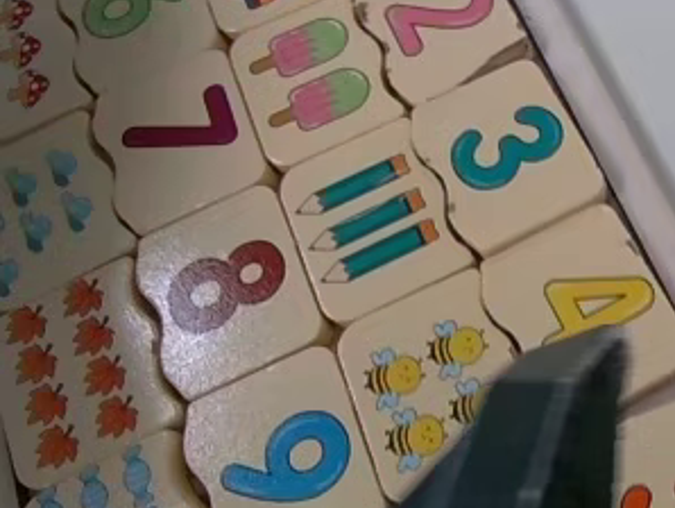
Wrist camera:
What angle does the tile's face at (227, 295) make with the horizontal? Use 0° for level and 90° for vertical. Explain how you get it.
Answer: Normal (right, down, forward): (-0.41, -0.41, -0.82)
Up: (-0.40, -0.42, -0.82)
Result: 1 degree
